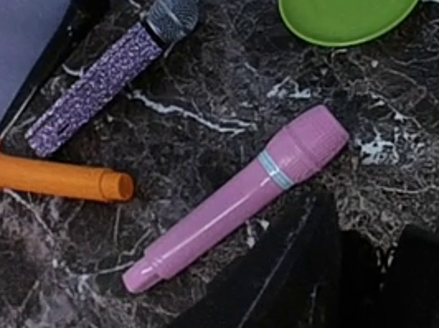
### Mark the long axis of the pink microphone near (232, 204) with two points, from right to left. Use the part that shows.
(336, 119) and (126, 287)

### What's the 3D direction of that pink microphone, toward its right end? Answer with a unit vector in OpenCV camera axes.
x=0.75, y=-0.61, z=-0.24

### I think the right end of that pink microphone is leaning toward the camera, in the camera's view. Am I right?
Yes.

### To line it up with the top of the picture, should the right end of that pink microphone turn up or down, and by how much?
Turn it down by 39°.

